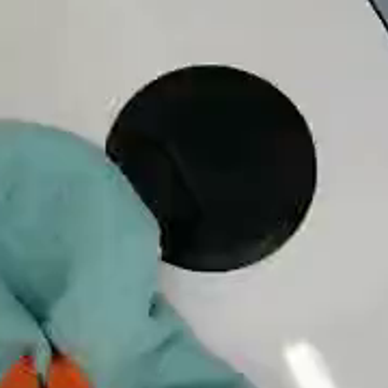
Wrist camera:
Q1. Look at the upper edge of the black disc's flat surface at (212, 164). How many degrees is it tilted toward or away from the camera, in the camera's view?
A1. 17° away

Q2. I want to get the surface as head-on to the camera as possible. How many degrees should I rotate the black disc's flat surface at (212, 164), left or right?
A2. turn it 16° left

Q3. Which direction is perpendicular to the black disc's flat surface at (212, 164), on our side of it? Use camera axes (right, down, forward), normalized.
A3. [0.24, -0.24, -0.94]

